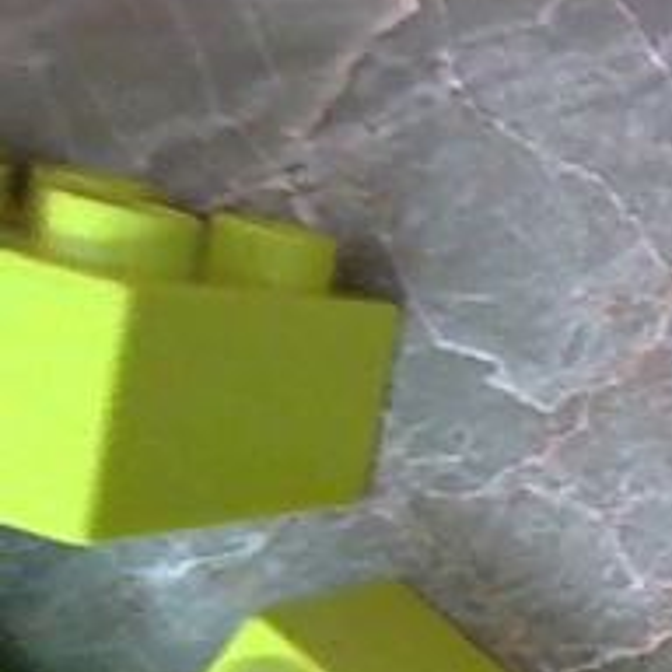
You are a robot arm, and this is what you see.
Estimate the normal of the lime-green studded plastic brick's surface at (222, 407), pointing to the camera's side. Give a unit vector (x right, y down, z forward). x=0.80, y=0.23, z=-0.55
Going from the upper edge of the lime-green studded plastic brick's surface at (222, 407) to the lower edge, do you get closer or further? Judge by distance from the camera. Further
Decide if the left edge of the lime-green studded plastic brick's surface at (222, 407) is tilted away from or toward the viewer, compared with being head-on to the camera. Toward the viewer
